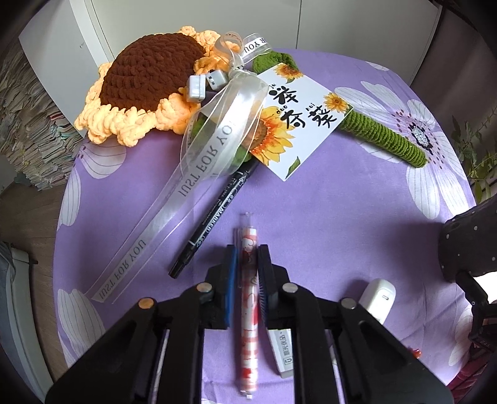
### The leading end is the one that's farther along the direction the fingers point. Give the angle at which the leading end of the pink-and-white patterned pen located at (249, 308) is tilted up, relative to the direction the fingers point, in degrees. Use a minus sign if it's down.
54

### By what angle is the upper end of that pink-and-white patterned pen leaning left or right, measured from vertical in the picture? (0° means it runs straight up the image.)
1 degree left

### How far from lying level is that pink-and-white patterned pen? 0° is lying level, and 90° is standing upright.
1 degree

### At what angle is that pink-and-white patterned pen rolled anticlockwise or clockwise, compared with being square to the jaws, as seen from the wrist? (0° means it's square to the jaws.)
1 degree anticlockwise

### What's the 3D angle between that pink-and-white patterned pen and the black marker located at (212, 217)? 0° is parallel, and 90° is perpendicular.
32 degrees

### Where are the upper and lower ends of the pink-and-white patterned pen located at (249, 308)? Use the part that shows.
(248, 213) and (250, 399)

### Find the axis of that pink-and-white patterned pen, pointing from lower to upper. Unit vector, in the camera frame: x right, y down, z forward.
x=-0.01, y=-0.93, z=0.37

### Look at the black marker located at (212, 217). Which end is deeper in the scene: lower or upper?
Upper

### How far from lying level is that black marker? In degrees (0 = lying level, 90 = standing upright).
1 degree

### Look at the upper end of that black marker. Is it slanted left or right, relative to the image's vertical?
Right

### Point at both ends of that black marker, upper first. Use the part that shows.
(254, 157) and (172, 278)

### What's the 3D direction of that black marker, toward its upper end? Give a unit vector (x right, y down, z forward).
x=0.52, y=-0.80, z=0.30

